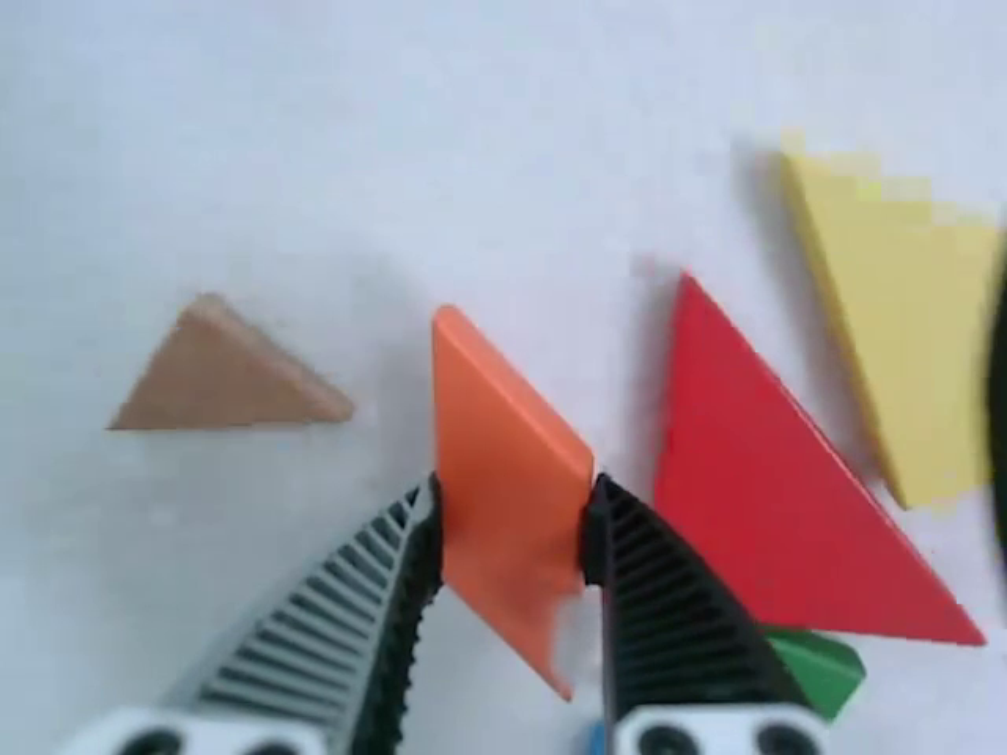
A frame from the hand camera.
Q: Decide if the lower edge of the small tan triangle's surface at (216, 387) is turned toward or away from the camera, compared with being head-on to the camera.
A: away from the camera
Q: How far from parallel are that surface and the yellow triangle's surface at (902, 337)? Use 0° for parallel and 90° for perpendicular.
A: 6 degrees
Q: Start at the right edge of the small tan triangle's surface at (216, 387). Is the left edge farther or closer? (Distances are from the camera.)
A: farther
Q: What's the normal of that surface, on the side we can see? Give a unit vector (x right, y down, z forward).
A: x=-0.08, y=0.46, z=-0.89
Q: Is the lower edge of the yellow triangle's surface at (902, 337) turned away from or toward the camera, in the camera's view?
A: away from the camera
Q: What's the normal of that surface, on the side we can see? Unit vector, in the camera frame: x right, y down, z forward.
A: x=-0.02, y=0.37, z=-0.93
